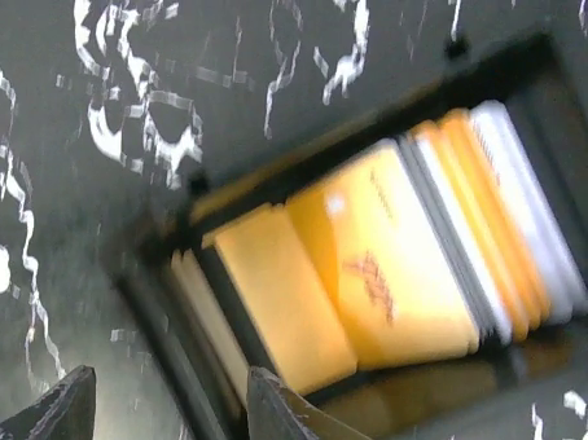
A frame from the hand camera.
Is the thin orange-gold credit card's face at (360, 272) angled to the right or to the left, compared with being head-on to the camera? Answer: to the left
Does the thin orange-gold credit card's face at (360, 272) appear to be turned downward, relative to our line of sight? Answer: yes
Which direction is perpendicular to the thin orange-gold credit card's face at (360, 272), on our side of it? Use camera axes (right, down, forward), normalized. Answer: [-0.59, 0.25, -0.77]
